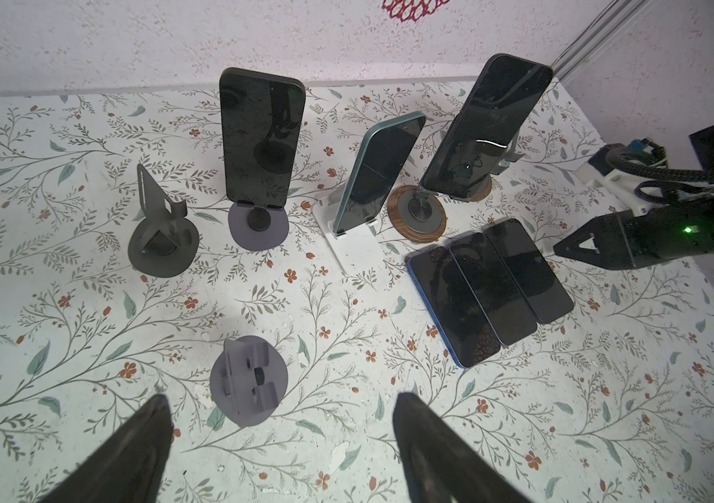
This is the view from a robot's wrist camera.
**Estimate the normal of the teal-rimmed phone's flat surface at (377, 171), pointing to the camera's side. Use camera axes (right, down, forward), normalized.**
(0.55, 0.77, -0.33)

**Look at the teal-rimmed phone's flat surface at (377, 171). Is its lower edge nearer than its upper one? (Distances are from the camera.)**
no

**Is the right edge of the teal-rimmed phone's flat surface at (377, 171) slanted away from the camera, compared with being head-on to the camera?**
yes

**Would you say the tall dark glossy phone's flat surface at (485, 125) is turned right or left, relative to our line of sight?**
right

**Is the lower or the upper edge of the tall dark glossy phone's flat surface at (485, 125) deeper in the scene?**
lower

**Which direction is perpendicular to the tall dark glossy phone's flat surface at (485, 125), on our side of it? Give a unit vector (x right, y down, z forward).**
(0.14, 0.69, -0.71)

